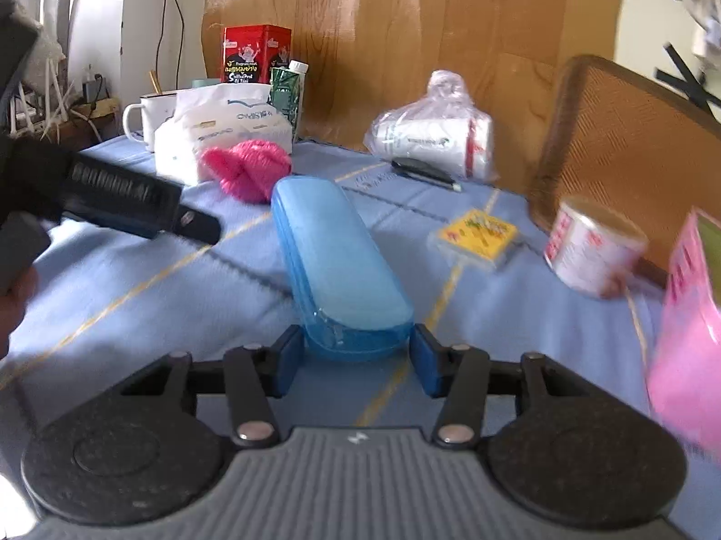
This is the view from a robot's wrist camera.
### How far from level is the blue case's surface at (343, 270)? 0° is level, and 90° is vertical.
7°

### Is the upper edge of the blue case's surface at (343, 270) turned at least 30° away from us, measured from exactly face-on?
yes

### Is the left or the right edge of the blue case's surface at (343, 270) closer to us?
left

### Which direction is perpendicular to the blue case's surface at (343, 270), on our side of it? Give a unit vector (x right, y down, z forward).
(0.18, -0.75, -0.63)

